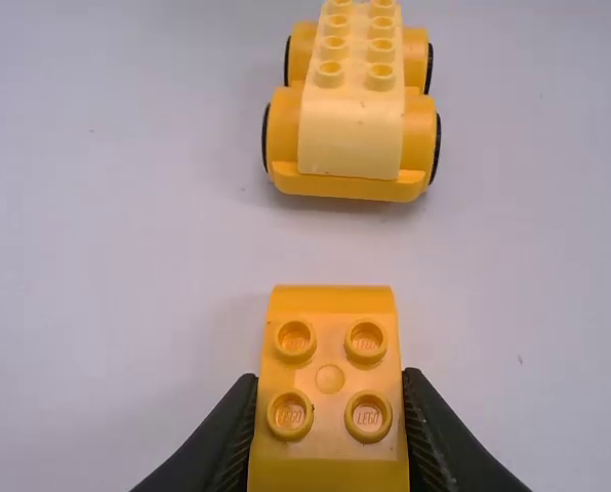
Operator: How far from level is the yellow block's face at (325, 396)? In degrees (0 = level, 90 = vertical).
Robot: 3°
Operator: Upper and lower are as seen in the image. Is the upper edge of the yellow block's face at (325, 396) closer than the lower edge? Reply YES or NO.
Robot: NO
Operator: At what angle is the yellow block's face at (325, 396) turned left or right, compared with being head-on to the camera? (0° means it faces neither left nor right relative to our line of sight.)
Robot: 1° left
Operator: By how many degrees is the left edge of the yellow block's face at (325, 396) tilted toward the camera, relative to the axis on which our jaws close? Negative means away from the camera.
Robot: -1
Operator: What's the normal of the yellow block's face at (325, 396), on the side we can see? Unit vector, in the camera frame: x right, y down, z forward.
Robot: (-0.07, -0.55, -0.83)
